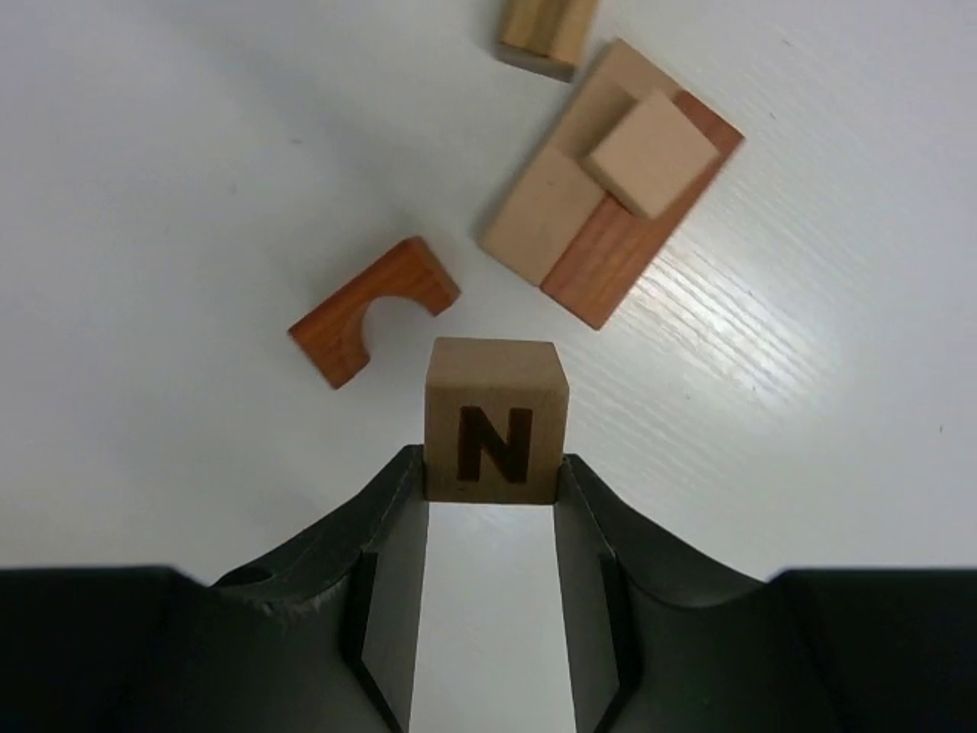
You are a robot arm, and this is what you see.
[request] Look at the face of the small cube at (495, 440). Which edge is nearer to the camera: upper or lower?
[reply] upper
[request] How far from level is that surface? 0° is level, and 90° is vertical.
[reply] 7°
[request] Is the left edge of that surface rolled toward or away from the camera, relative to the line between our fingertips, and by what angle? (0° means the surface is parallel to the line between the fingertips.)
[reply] 0°
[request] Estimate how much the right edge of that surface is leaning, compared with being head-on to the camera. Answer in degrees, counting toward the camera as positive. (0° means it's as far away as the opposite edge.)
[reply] -1
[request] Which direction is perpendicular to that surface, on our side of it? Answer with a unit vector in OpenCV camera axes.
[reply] [0.00, 0.37, -0.93]
